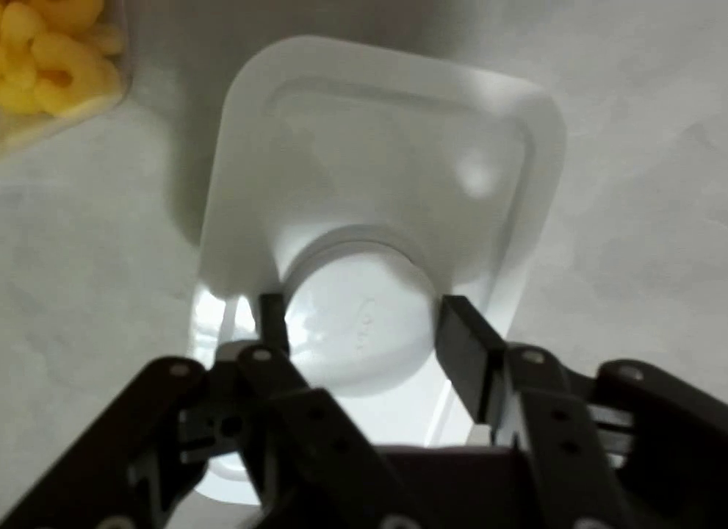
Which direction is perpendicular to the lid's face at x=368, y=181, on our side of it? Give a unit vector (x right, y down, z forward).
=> [0.21, 0.34, -0.91]
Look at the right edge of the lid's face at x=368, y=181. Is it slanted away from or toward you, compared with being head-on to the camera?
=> away from me
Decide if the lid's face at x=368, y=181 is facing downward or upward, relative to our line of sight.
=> downward
